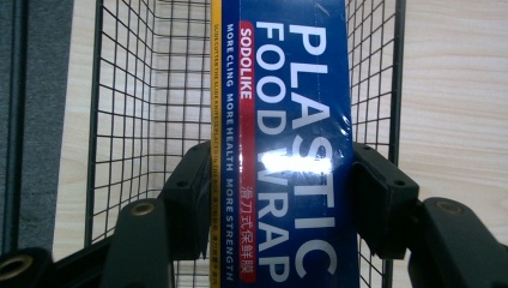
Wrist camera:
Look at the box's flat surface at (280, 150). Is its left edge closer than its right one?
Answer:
Yes
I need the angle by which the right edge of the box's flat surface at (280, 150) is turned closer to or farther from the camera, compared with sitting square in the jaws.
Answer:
Farther by 7°
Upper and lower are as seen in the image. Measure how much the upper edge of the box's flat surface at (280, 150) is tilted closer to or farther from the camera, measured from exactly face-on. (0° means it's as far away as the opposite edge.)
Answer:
Farther by 5°
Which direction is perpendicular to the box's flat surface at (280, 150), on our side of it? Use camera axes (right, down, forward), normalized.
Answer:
x=0.13, y=-0.10, z=-0.99
